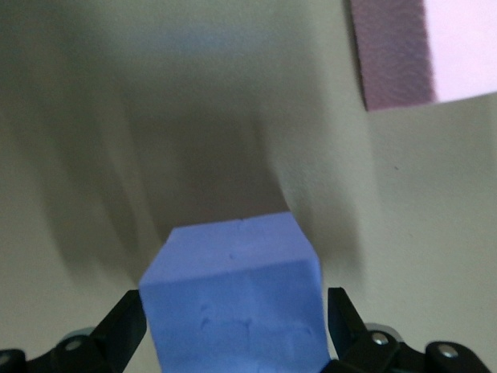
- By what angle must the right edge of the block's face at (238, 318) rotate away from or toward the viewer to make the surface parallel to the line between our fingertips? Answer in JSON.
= {"turn": "toward", "degrees": 1}
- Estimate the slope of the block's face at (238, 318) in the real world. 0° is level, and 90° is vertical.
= 2 deg.
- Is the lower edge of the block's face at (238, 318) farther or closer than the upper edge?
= Farther.
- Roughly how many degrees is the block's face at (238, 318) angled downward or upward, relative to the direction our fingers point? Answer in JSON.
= {"direction": "down", "degrees": 2}
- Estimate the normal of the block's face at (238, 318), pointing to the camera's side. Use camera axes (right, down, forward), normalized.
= x=-0.01, y=0.17, z=-0.99
